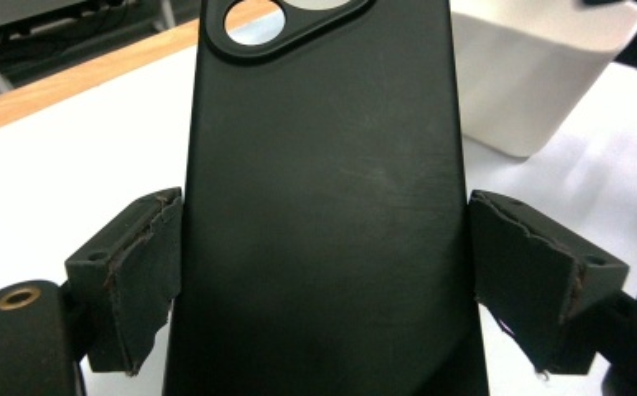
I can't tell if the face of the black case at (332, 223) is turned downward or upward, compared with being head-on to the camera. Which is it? up
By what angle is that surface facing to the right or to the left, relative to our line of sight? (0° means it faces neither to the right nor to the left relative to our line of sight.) 4° right
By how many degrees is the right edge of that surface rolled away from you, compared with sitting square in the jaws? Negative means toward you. -3
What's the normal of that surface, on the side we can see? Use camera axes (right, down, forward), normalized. (0.03, -0.22, -0.97)
